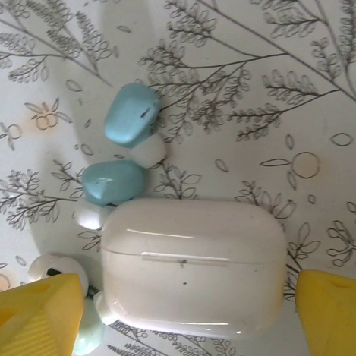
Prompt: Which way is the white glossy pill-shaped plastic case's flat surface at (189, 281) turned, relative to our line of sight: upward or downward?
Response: downward

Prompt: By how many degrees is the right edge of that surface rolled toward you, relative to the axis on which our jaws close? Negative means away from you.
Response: 9

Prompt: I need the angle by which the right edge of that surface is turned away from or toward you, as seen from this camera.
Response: toward me by 9 deg

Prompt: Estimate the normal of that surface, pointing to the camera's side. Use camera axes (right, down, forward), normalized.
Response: [-0.17, 0.11, -0.98]

